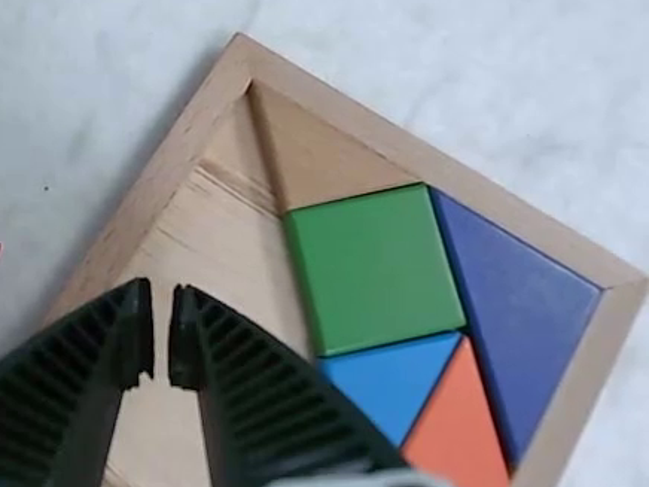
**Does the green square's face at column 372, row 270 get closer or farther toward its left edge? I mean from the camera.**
closer

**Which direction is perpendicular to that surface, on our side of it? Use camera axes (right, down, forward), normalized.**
(0.21, -0.14, -0.97)

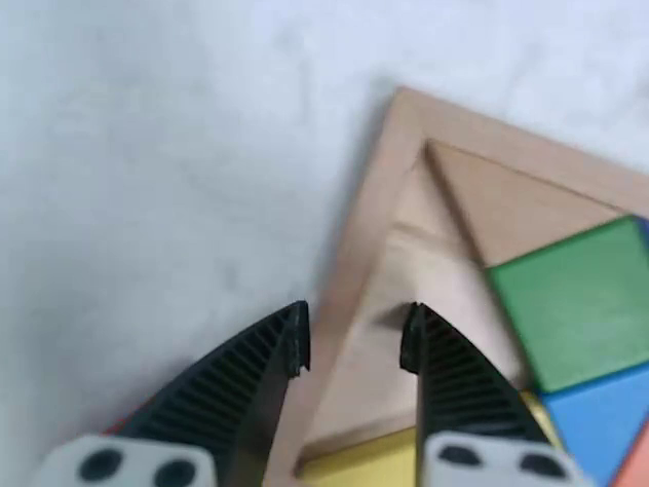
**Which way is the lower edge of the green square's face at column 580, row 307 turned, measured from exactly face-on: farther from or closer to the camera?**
farther from the camera

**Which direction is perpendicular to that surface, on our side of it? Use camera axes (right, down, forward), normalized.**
(-0.10, 0.25, -0.96)

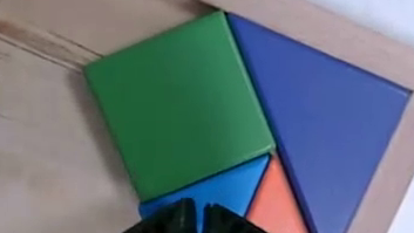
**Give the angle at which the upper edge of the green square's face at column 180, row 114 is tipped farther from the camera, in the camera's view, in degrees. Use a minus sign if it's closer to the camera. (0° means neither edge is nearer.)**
-4

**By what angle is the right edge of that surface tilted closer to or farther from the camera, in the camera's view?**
4° closer to the camera

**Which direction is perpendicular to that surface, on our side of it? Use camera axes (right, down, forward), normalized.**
(-0.02, 0.07, -1.00)

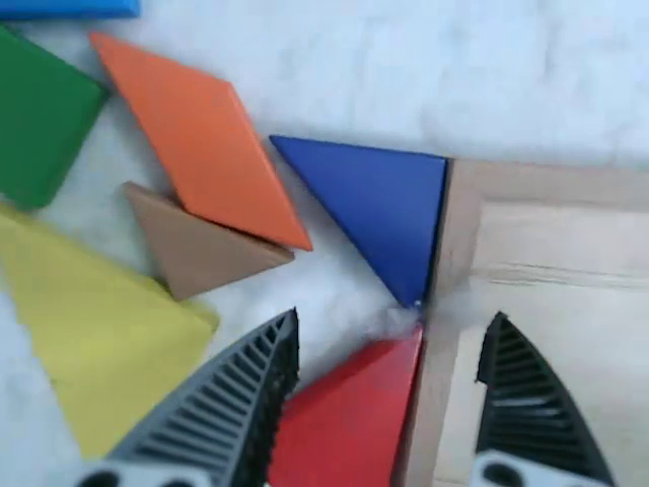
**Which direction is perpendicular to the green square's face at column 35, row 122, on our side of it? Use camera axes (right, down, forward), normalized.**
(0.10, 0.26, -0.96)

